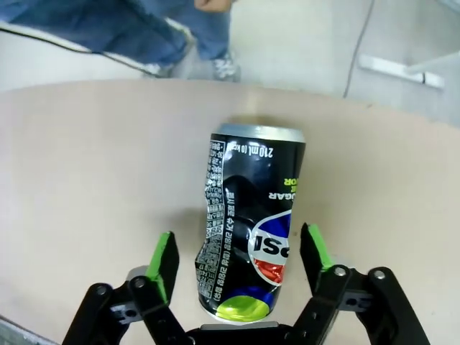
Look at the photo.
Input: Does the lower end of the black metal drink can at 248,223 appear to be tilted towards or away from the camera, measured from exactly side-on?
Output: Away.
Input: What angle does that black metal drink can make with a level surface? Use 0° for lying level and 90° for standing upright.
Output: 0°.
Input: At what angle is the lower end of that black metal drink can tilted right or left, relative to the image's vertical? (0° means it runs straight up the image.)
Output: 9° left.
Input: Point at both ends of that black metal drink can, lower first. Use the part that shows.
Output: 231,322 and 263,124
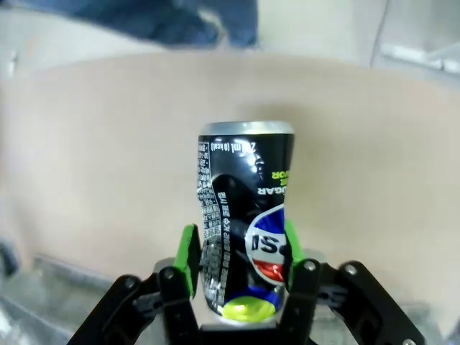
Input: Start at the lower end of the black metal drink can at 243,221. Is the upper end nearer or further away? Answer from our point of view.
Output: Nearer.
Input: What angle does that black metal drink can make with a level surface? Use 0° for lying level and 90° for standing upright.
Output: 8°.
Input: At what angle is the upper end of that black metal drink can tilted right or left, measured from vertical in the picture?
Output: 0°.
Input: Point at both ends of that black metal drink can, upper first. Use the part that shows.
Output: 243,120 and 242,321
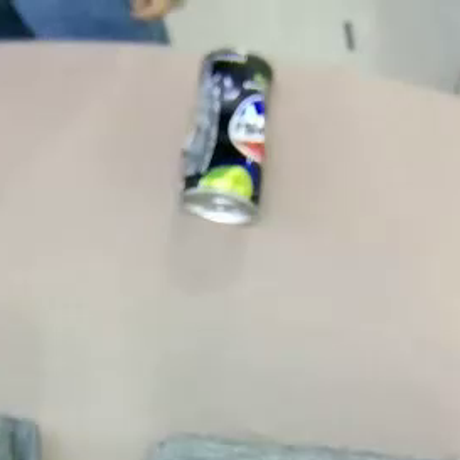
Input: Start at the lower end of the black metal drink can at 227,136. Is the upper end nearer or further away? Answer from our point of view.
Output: Further away.
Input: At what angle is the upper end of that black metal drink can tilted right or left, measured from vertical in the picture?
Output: 6° right.
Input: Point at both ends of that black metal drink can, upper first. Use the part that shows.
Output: 235,49 and 218,222
